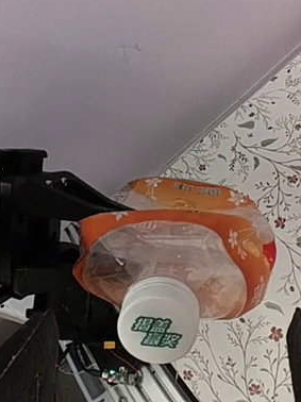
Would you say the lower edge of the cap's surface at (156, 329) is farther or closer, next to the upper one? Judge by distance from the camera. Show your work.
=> Normal (right, down, forward): (-0.08, 0.17, -0.98)
Result: farther
